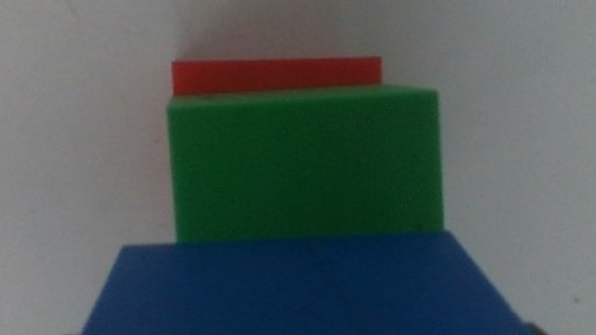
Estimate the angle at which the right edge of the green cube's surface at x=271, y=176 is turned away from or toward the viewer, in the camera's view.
7 degrees away from the viewer
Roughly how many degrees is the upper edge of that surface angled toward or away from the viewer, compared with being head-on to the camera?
10 degrees toward the viewer
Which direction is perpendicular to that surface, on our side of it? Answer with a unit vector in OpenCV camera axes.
[0.16, 0.17, -0.97]
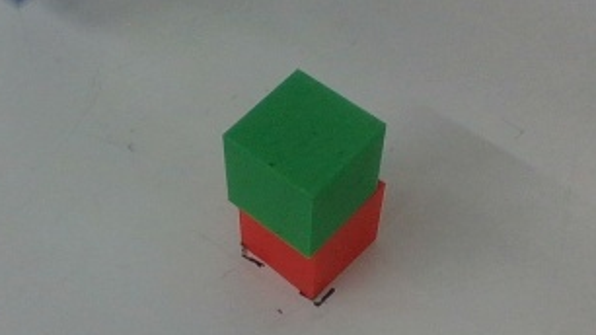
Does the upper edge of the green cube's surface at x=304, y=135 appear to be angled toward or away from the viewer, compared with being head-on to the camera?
away from the viewer
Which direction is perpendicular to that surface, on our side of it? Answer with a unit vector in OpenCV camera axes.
[-0.02, -0.51, -0.86]
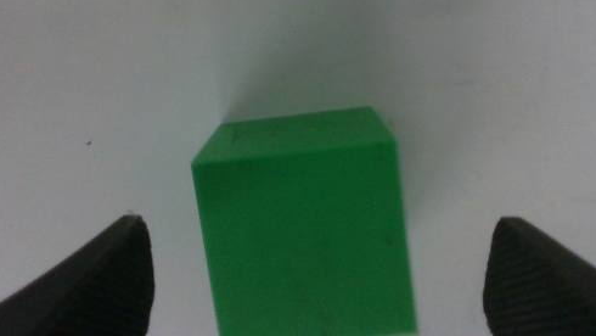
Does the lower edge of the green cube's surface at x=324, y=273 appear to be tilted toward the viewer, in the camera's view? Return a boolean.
false
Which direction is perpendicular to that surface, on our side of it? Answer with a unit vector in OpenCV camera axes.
[-0.01, 0.25, -0.97]
